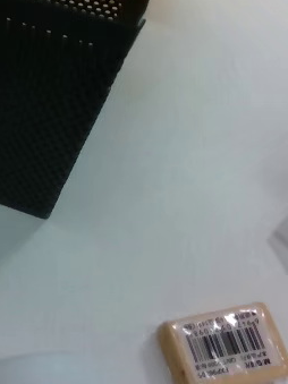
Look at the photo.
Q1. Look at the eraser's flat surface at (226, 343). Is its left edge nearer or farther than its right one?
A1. Nearer.

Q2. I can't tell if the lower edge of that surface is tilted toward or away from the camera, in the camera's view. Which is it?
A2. Toward.

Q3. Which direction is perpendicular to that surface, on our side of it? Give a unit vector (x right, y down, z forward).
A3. [0.29, -0.42, -0.86]

